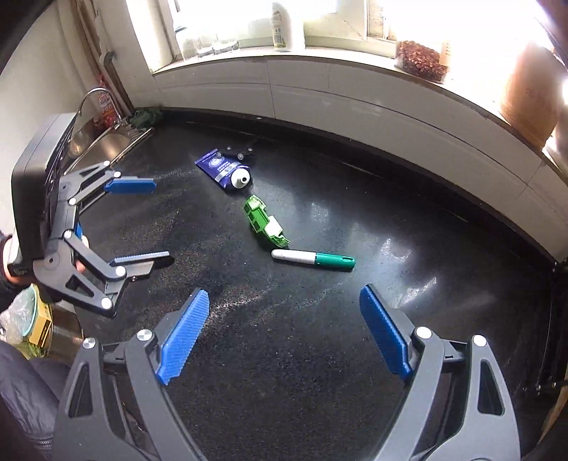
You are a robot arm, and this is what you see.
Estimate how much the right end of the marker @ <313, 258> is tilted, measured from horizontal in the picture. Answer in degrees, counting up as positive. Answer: -8
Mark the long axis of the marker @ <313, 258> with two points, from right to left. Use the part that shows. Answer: <355, 264> and <271, 252>
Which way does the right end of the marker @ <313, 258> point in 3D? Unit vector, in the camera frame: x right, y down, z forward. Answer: (0.97, 0.12, -0.21)
